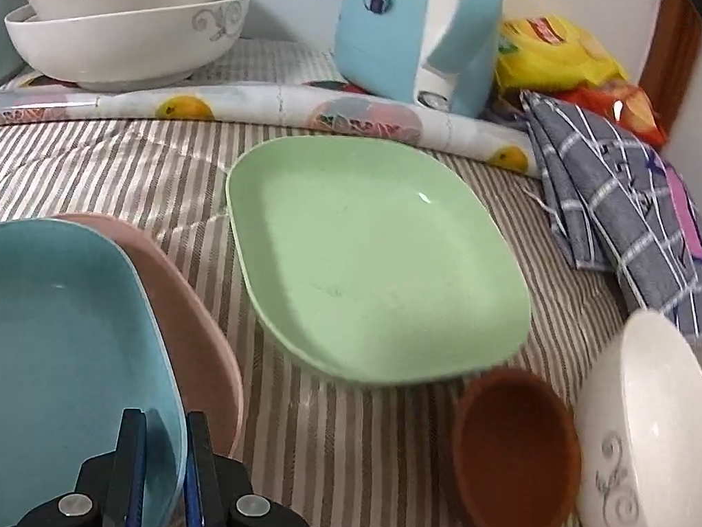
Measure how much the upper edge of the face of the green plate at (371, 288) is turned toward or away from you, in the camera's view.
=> 39° away from me.
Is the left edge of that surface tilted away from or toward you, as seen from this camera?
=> Toward me.
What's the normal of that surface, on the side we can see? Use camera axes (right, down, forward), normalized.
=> (0.27, -0.64, -0.72)
